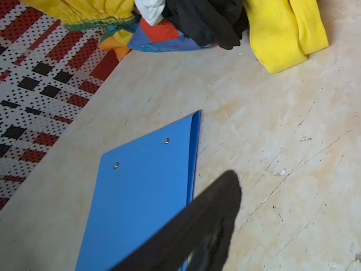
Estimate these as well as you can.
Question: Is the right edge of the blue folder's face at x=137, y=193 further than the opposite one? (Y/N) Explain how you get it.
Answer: Normal (right, down, forward): x=-0.72, y=-0.33, z=-0.61
Result: N

